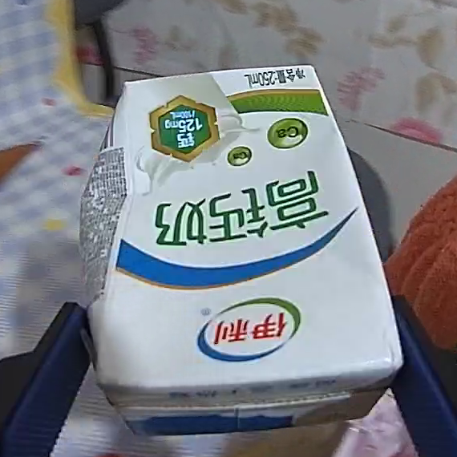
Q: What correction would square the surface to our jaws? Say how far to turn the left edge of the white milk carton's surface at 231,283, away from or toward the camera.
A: Turn it 6° toward the camera
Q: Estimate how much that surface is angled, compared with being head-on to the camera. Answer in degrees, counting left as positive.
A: 7
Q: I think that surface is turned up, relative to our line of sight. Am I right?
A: Yes
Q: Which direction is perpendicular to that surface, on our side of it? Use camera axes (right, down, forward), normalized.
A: x=-0.10, y=-0.66, z=-0.75
